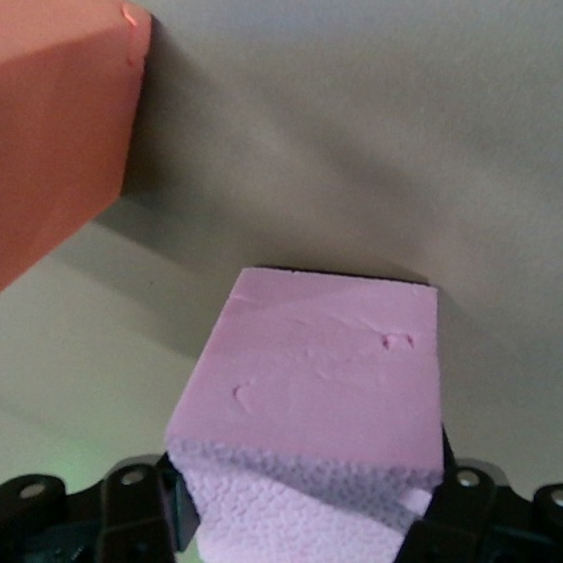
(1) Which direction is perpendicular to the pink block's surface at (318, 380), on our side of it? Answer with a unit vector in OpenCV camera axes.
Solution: x=-0.04, y=-0.78, z=-0.63
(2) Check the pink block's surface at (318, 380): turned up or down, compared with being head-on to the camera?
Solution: up
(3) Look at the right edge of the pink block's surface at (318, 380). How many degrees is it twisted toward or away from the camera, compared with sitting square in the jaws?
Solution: away by 3 deg
